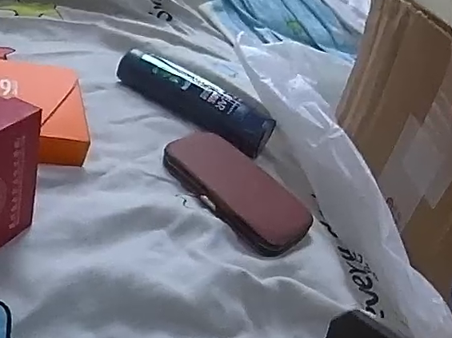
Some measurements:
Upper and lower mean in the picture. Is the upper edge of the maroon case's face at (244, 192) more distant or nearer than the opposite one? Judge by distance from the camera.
More distant.

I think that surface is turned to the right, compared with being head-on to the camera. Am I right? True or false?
True.

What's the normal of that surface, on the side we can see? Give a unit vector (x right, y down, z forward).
[0.32, -0.79, -0.52]

